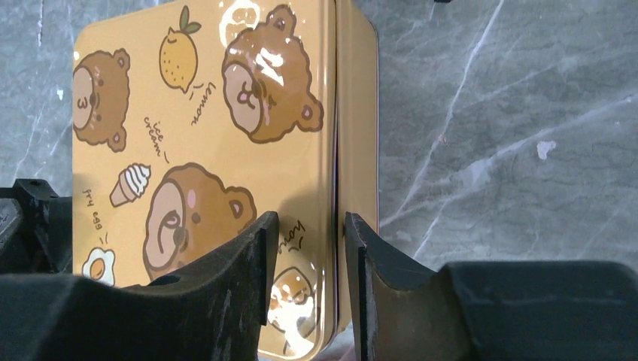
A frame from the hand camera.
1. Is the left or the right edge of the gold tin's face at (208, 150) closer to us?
Right
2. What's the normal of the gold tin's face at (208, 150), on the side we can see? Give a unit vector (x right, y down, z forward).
(-0.42, 0.03, -0.91)
